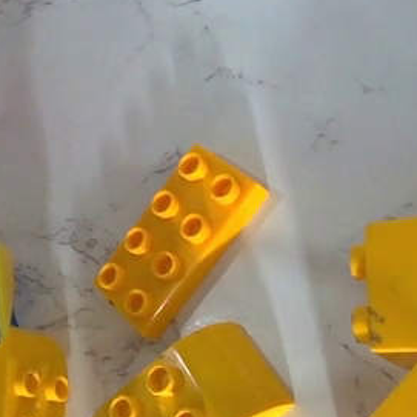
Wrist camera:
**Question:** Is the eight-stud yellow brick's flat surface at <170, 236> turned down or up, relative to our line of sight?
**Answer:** up

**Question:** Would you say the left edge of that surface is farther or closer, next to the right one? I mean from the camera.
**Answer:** farther

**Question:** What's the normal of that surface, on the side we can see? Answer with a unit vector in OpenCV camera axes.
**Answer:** (-0.44, -0.33, -0.83)

